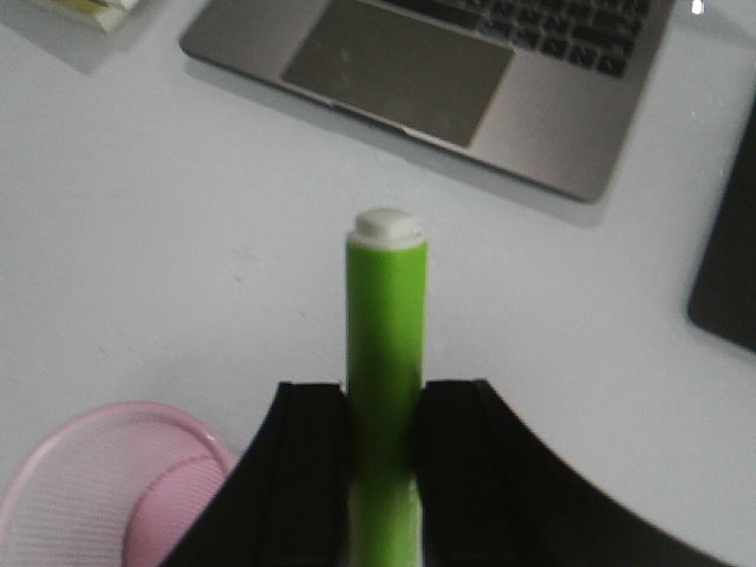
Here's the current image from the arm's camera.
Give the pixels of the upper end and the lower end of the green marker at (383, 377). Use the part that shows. (385, 209) and (381, 566)
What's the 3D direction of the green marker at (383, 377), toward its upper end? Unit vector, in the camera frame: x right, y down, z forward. x=0.01, y=-0.93, z=-0.36
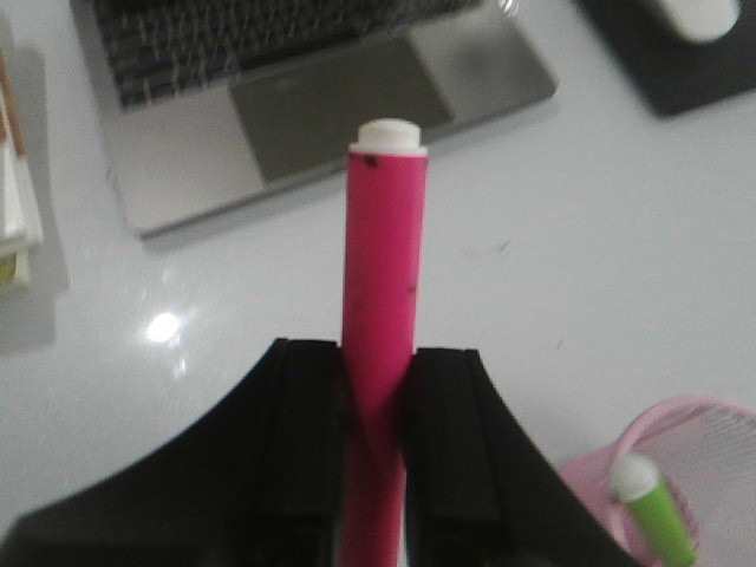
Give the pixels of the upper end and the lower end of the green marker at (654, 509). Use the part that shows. (623, 456) and (686, 566)
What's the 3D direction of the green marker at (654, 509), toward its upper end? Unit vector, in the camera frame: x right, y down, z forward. x=-0.53, y=-0.76, z=-0.38
